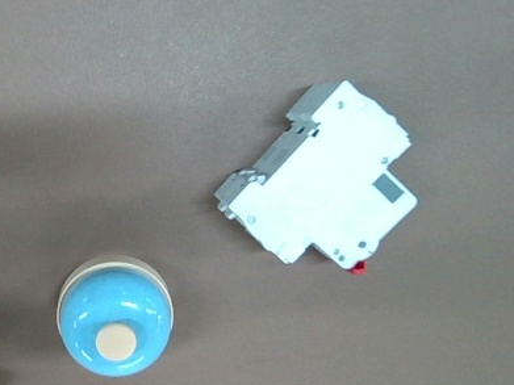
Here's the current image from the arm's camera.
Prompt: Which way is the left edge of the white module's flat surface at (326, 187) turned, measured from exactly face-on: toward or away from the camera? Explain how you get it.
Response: Normal (right, down, forward): x=0.27, y=0.17, z=-0.95
Result: Toward the camera

